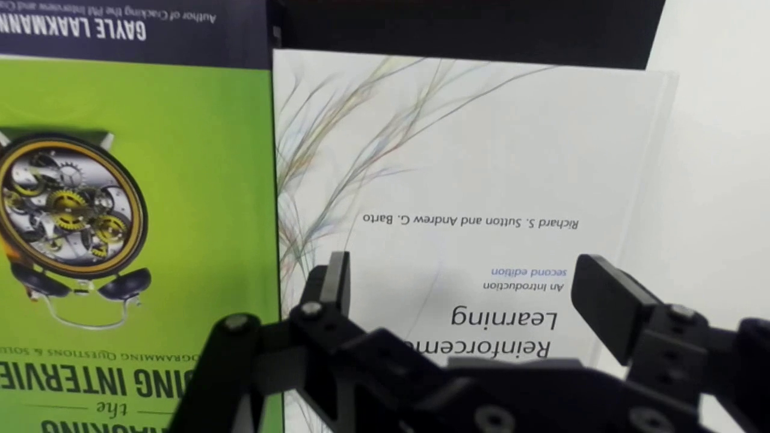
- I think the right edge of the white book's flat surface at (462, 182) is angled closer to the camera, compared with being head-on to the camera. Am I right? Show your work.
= Normal (right, down, forward): [0.08, 0.34, -0.94]
Result: no
